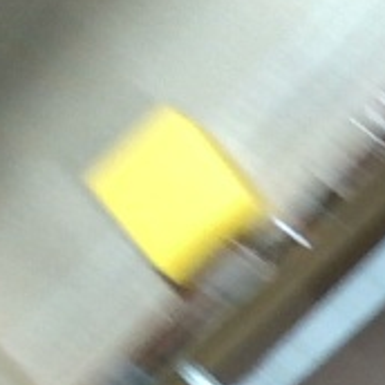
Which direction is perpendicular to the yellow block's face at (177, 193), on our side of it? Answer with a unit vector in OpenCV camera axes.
[-0.35, -0.18, -0.92]
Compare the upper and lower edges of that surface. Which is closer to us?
Lower
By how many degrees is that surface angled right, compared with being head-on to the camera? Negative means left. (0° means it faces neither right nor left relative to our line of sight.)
-22
